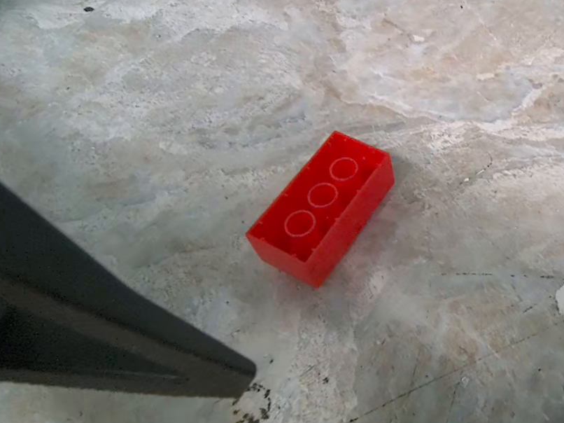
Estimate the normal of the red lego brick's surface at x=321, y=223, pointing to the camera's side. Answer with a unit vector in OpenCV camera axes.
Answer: (-0.19, -0.55, -0.81)
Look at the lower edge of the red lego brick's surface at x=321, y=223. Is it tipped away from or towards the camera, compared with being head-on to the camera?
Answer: Towards the camera.
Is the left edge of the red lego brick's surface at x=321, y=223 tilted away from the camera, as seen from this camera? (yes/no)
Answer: Yes.
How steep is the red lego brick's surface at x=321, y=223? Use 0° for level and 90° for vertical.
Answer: 6°.
